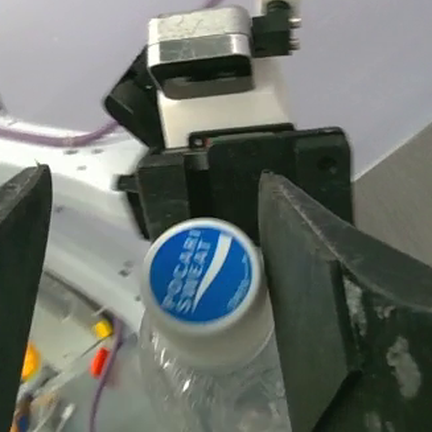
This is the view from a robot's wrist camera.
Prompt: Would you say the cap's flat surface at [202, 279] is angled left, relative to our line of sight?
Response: Yes

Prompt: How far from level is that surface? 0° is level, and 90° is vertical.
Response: 42 deg

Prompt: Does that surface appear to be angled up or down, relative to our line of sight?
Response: Up

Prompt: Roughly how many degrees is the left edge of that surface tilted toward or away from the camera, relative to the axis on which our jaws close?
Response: 14 deg away

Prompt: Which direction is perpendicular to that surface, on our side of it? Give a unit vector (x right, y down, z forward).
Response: [-0.16, -0.41, -0.90]

